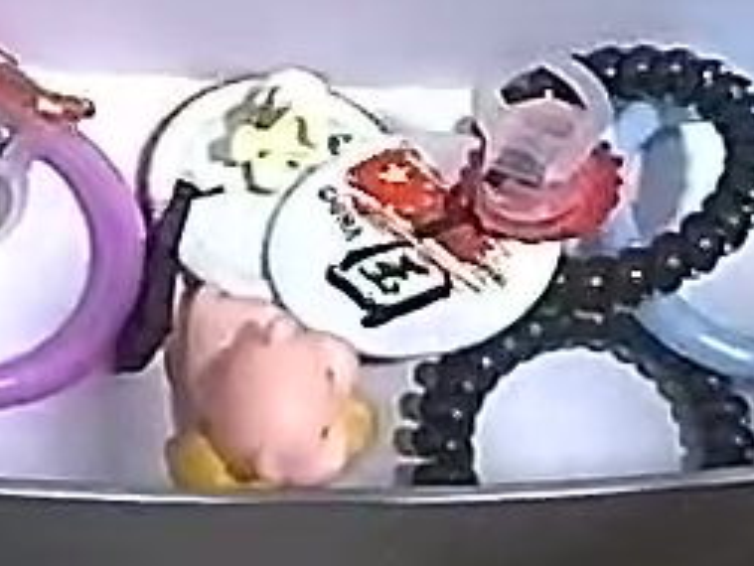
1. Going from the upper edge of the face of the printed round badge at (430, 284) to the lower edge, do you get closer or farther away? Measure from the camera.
Closer.
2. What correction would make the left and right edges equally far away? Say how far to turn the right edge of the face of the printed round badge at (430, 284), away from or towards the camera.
0°.
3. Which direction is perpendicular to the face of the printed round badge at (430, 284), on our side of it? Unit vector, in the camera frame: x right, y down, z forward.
[-0.03, -0.46, -0.89]
